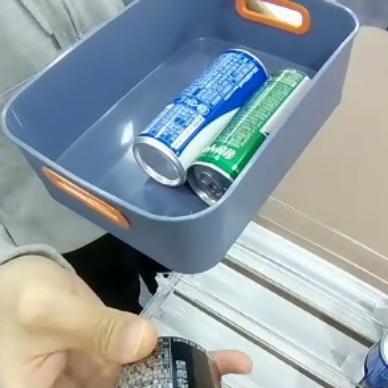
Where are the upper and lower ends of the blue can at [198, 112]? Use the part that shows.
[254, 54] and [145, 172]
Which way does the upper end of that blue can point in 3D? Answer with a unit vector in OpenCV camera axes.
(0.57, -0.71, 0.40)
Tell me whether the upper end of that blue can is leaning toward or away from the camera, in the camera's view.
away from the camera
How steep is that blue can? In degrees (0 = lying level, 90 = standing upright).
0°
